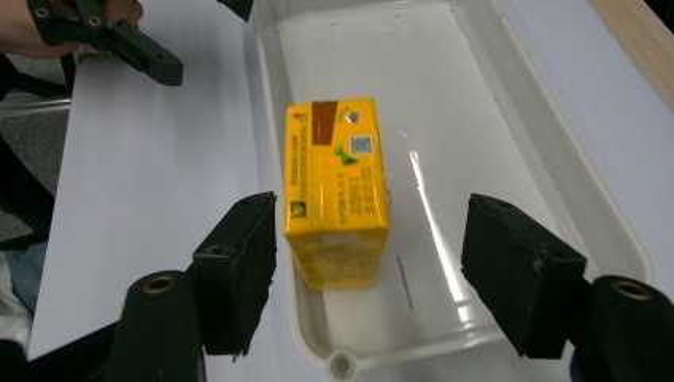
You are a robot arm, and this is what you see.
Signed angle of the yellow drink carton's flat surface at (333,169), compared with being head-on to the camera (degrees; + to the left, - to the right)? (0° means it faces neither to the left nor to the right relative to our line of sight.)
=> 1
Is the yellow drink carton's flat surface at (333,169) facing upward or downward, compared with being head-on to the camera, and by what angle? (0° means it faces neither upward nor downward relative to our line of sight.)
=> 30 deg up.
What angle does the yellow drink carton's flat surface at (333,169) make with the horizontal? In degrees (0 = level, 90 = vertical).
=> 1 deg.
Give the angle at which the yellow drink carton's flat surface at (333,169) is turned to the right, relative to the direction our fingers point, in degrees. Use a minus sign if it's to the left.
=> -2
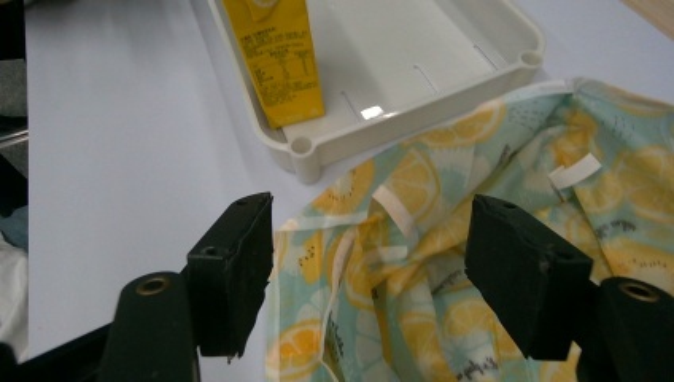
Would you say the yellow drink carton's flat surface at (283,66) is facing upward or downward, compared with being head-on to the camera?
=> Down.
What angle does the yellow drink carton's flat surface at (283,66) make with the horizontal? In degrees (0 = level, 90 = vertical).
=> 86 deg.
